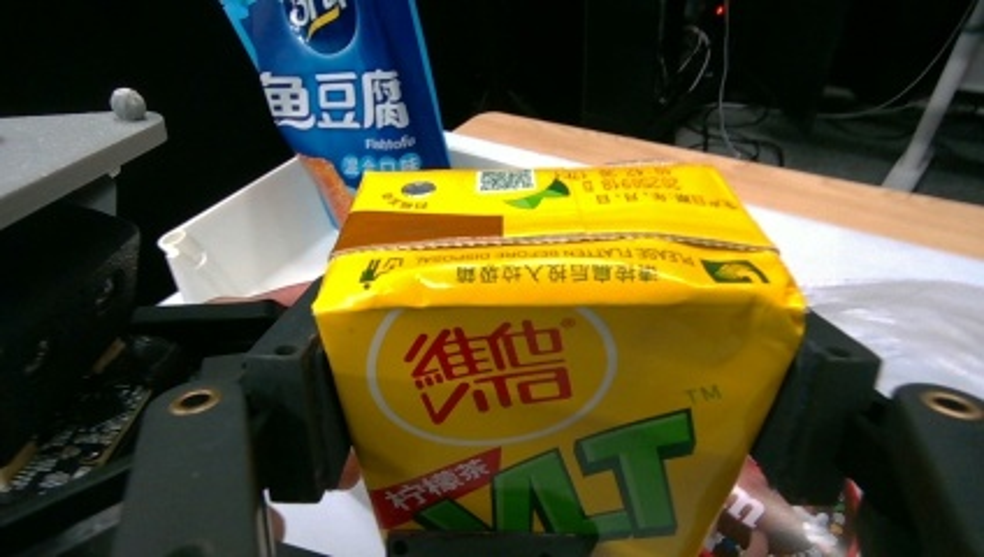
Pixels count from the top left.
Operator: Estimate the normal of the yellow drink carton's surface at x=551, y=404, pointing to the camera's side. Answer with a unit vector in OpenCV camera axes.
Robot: [-0.03, 0.47, -0.88]
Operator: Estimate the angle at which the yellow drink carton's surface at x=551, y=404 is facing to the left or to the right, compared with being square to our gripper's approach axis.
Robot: 2 degrees to the left
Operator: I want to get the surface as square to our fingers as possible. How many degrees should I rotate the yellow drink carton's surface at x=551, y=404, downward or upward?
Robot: turn it 11 degrees upward
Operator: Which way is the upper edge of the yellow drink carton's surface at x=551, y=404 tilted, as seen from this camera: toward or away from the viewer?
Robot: toward the viewer
